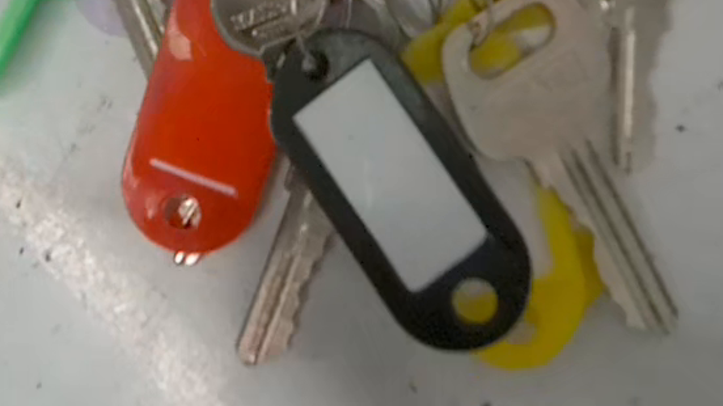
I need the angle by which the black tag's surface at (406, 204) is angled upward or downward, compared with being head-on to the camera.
7° down
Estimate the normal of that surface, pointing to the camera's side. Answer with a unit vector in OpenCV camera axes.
(-0.03, 0.11, -0.99)
